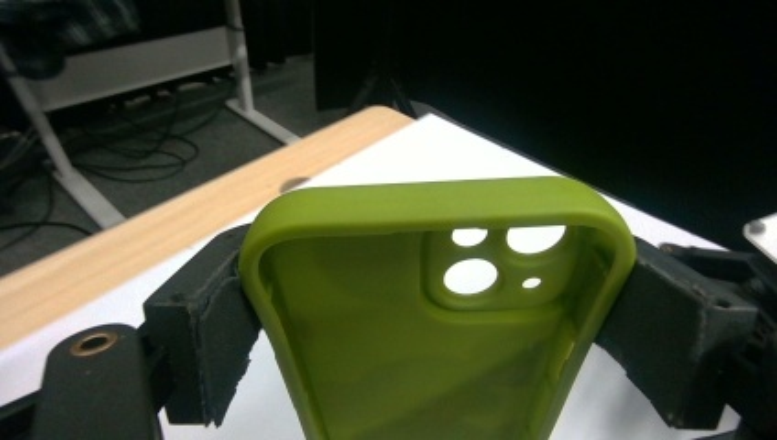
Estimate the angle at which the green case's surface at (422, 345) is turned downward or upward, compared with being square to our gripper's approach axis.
11 degrees down
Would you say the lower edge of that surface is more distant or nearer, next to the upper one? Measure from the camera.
More distant
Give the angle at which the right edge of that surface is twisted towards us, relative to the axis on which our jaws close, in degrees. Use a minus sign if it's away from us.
-3
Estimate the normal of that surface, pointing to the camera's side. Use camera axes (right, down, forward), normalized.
x=0.05, y=0.49, z=-0.87
